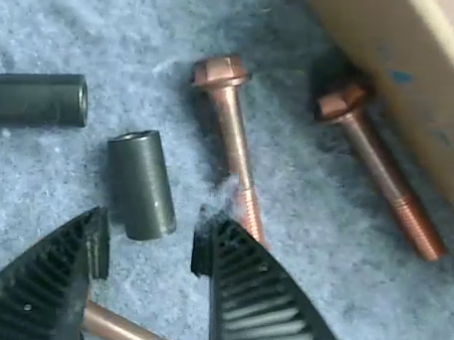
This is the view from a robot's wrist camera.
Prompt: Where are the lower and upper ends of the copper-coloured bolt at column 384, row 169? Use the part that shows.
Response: column 438, row 259 and column 334, row 90

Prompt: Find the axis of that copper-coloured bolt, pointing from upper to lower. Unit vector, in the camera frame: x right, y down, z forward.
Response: x=0.53, y=0.77, z=0.35

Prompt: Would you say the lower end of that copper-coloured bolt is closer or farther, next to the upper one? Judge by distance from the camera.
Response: farther

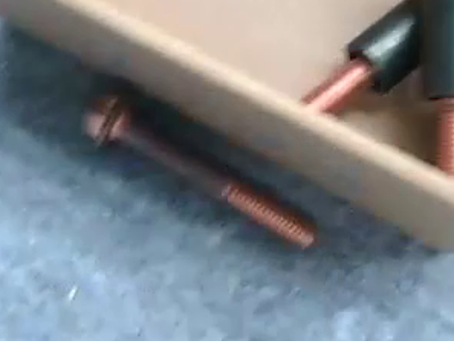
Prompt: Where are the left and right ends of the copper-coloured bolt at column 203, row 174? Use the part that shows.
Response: column 90, row 108 and column 315, row 239

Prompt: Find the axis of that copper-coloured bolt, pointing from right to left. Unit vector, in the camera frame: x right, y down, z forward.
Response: x=-0.86, y=-0.50, z=0.02

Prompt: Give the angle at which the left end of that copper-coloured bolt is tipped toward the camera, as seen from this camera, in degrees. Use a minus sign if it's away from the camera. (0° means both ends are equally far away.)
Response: -2

